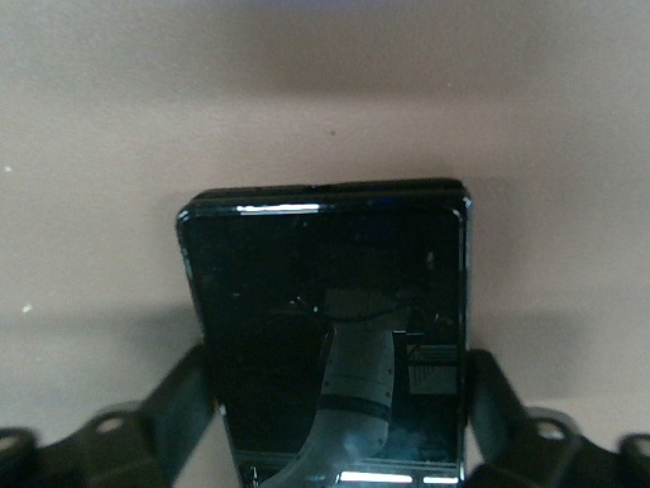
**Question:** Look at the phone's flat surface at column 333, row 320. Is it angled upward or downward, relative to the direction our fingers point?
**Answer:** down

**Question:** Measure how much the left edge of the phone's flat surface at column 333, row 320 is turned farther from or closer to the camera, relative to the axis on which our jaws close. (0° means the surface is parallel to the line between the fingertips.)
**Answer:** farther by 3 degrees

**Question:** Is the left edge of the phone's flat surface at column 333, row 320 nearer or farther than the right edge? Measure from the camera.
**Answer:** farther

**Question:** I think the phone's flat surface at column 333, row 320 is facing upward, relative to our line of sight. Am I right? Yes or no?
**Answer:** no

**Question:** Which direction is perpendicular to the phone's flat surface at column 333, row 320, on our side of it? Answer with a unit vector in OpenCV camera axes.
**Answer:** [-0.15, 0.44, -0.89]

